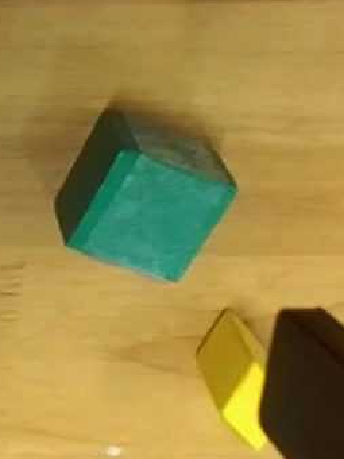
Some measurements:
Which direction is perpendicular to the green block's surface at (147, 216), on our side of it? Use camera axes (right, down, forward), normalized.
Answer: (0.20, 0.51, -0.84)
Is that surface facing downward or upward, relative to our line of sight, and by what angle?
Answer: 30° down.
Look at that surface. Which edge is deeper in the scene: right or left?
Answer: Right.
